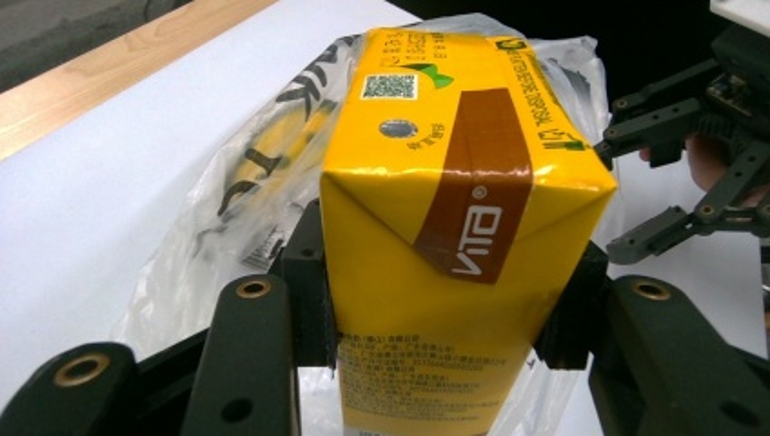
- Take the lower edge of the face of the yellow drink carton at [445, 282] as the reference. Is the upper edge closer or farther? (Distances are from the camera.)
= Closer
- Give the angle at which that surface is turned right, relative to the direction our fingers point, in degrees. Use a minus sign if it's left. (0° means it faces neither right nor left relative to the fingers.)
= -3
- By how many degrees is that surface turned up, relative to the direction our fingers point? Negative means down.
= -18
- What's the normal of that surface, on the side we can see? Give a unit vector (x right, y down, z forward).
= x=-0.05, y=0.60, z=-0.80
